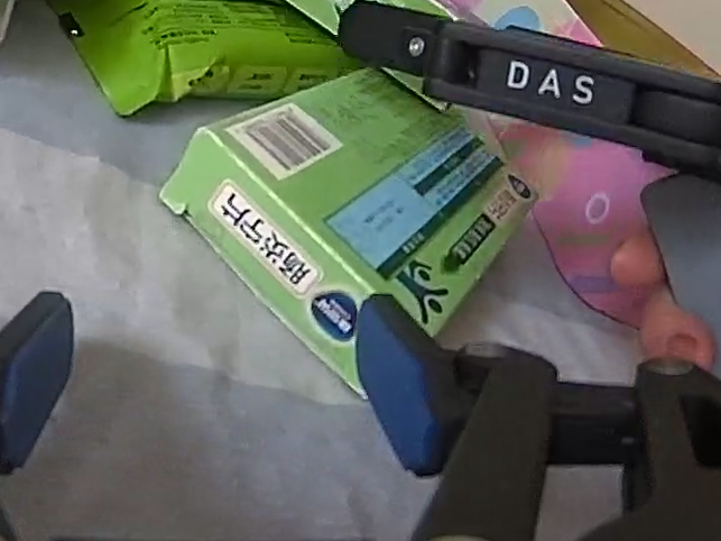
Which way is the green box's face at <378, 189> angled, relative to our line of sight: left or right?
Right.
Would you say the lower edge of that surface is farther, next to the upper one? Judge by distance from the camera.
No.
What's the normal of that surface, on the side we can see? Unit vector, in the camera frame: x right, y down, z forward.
x=0.56, y=-0.63, z=-0.54
